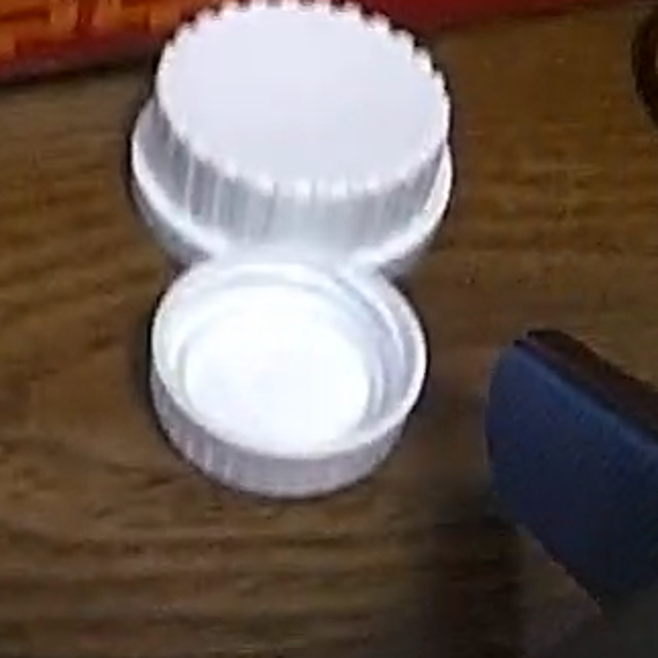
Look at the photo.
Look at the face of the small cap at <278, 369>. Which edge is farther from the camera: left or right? the right edge
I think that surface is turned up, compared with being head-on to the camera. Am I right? yes
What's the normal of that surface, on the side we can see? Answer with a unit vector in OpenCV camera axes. [0.19, -0.57, -0.80]
